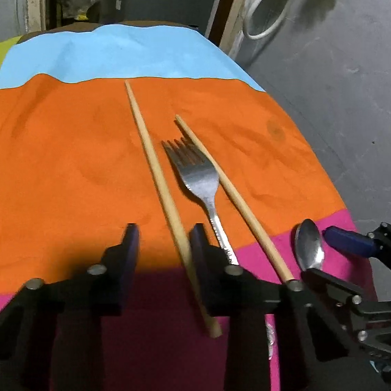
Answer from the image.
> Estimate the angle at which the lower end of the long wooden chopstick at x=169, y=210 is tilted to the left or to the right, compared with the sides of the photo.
19° to the right.
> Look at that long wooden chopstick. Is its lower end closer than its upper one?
Yes.
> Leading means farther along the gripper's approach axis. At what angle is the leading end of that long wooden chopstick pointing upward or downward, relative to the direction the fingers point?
43° upward.
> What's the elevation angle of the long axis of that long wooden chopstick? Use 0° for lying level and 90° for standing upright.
0°.
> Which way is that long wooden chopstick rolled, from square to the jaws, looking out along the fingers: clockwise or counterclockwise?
Counterclockwise.
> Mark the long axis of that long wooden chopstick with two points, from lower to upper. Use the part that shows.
x=213, y=337 and x=126, y=80
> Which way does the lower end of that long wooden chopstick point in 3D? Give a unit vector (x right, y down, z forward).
[0.35, 0.86, -0.37]
